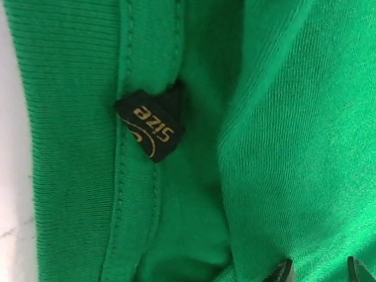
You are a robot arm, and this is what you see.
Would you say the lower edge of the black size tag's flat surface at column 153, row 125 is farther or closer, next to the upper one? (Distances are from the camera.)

farther

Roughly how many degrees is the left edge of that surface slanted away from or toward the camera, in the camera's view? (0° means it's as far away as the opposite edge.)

toward the camera by 20°

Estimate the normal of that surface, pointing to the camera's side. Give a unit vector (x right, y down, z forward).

(0.35, 0.53, -0.77)

